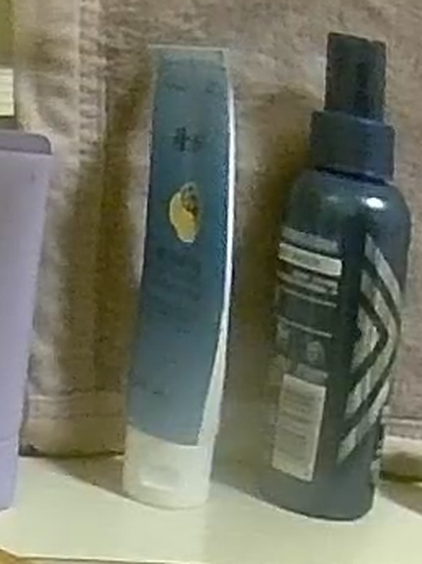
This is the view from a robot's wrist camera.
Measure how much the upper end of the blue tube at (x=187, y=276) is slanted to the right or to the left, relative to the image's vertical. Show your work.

Ends: upper (x=197, y=47); lower (x=164, y=507)
Result: 4 degrees right

